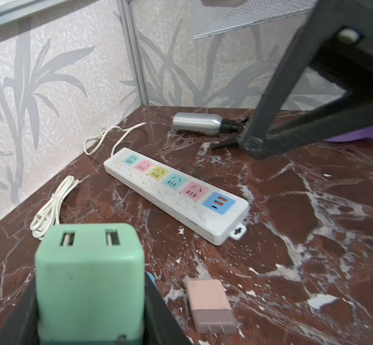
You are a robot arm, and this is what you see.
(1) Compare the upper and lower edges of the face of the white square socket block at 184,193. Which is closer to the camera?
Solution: lower
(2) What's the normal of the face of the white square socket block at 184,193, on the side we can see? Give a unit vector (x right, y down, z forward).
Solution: x=-0.06, y=-0.76, z=-0.64
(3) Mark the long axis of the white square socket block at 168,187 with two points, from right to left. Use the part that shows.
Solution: 246,231 and 108,153
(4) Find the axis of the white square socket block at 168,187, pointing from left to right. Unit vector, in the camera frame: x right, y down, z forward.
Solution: x=0.79, y=0.36, z=-0.50
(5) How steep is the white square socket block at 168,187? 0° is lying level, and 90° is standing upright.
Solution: 0°
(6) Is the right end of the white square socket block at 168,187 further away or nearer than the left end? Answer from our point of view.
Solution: nearer
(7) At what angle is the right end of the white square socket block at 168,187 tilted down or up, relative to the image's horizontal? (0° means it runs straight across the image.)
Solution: down by 30°
